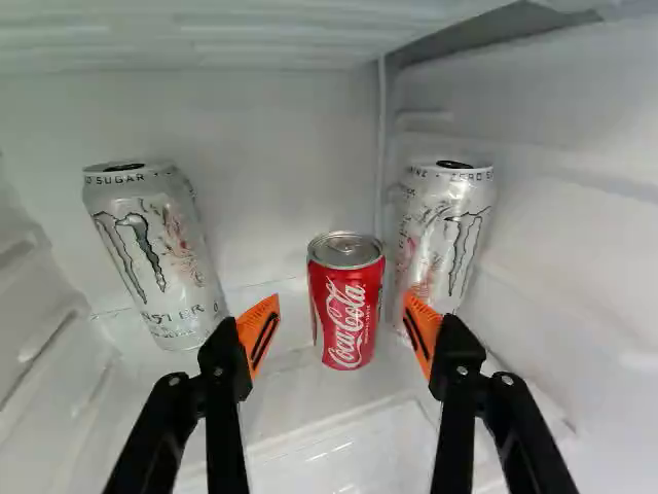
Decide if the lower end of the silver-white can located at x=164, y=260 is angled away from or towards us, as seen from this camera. Away from us
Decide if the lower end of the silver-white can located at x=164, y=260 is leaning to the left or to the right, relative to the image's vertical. To the right
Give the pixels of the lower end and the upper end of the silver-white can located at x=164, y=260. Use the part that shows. x=201, y=347 and x=123, y=160
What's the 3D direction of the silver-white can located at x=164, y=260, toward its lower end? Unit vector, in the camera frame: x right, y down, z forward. [0.05, 0.90, 0.44]
